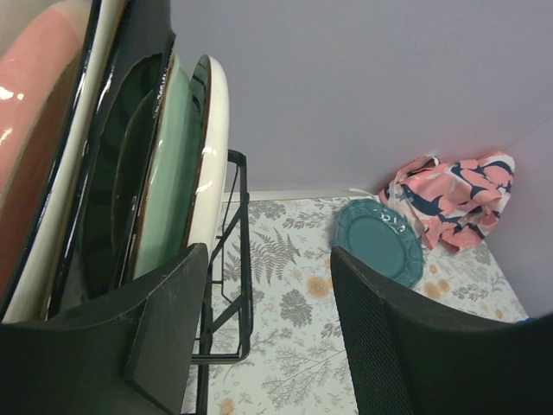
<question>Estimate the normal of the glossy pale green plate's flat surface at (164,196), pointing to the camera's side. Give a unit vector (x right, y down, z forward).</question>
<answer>x=0.84, y=-0.11, z=-0.53</answer>
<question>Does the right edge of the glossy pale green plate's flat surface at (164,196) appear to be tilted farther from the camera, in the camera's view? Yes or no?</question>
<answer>yes</answer>
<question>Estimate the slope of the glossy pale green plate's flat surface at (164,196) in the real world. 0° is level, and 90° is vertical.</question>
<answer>39 deg</answer>
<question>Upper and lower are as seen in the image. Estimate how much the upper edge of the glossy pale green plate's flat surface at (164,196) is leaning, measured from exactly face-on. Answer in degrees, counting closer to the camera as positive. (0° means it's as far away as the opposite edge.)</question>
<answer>-10</answer>
